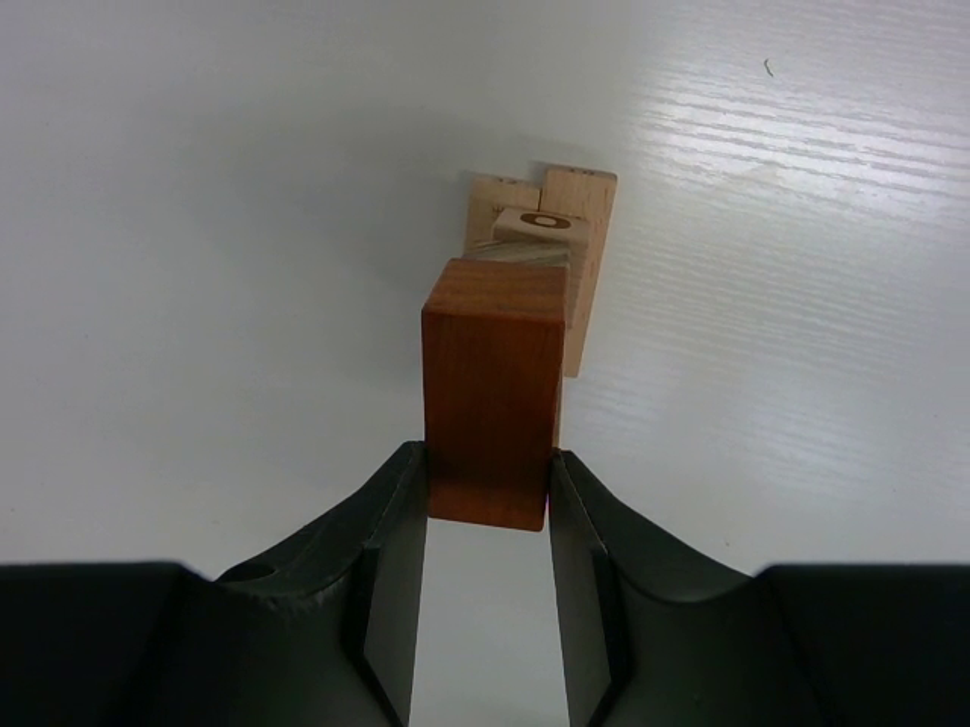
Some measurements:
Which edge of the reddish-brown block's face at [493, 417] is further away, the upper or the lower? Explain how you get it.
Normal (right, down, forward): (-0.14, 0.48, -0.87)
Result: the lower edge
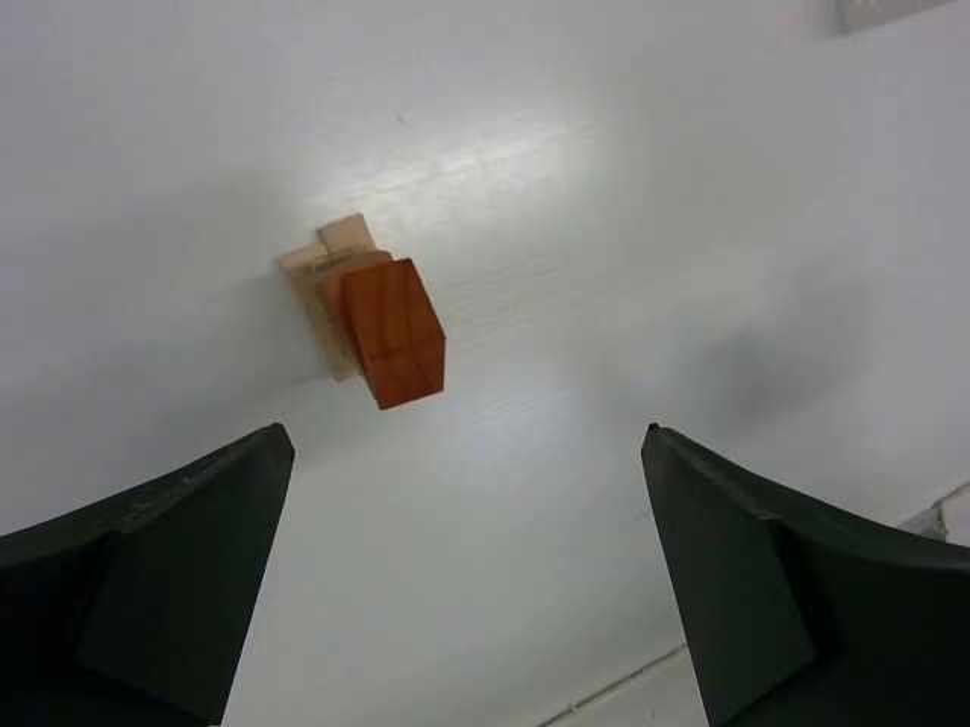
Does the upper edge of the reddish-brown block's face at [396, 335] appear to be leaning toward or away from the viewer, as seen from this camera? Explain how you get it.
Normal (right, down, forward): (0.33, 0.22, -0.92)
Result: toward the viewer
